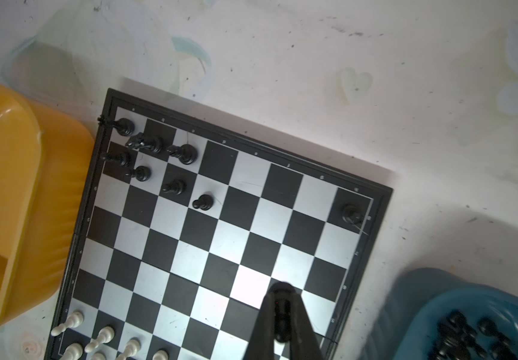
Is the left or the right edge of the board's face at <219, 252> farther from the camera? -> left
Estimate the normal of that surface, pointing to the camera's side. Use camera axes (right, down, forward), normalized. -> (-0.21, 0.00, -0.98)
